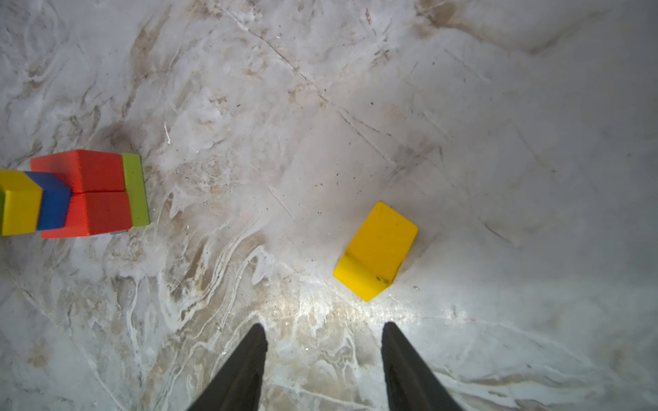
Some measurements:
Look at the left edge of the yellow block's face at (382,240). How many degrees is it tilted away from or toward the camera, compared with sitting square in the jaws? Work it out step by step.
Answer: Normal (right, down, forward): x=0.09, y=-0.57, z=-0.82
Line between the fingertips: x=1.00, y=0.00, z=0.03
Result: 4 degrees toward the camera
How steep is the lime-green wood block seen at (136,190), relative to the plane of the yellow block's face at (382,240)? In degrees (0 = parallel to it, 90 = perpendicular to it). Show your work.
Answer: Ends: lower (142,226); upper (129,153)
Axis, upper to lower (right, down, forward): x=0.13, y=0.99, z=0.07
Other normal: x=0.09, y=-0.57, z=-0.82
Result: 38 degrees
